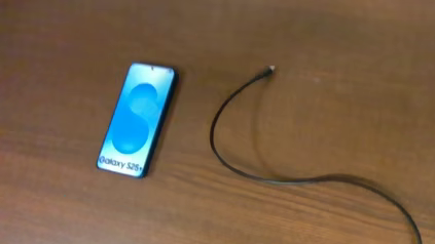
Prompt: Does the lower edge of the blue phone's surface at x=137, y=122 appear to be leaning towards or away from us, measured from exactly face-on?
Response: Towards

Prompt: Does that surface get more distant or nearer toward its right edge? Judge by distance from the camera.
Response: Nearer

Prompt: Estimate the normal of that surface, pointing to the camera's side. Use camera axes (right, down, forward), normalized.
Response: (-0.43, -0.34, -0.84)

